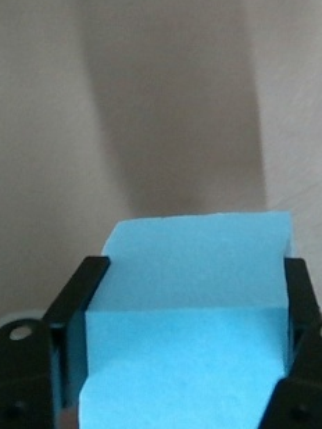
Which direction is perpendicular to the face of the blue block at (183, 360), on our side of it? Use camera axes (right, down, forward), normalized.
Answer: [-0.15, 0.32, -0.93]
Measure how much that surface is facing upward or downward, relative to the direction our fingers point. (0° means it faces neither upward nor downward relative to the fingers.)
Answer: Down by 2°
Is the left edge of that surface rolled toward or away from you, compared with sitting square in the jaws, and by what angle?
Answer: Away by 2°
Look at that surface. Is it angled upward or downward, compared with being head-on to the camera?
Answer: Down
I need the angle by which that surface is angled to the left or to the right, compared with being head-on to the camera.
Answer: Left by 7°
